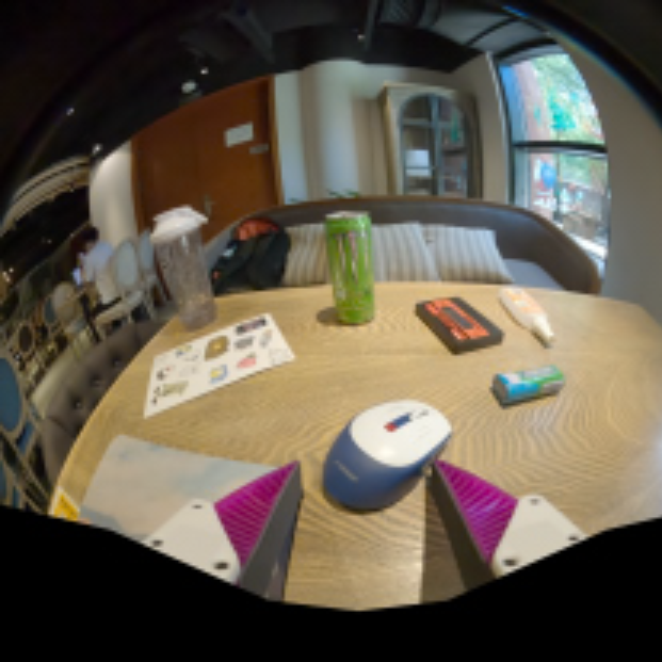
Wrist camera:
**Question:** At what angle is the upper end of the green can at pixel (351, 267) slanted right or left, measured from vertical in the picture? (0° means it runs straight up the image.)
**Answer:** 6 degrees left.

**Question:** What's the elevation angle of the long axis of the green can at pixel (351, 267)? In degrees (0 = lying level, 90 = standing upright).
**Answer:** 89 degrees.

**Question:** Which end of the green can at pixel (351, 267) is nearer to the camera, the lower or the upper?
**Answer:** Upper.

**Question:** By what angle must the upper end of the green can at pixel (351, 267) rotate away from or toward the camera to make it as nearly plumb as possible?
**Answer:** 0 degrees.

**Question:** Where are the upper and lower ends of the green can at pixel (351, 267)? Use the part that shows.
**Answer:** (345, 213) and (356, 322)

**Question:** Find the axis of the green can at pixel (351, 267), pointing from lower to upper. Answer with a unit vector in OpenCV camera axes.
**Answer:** x=-0.14, y=-0.85, z=-0.50

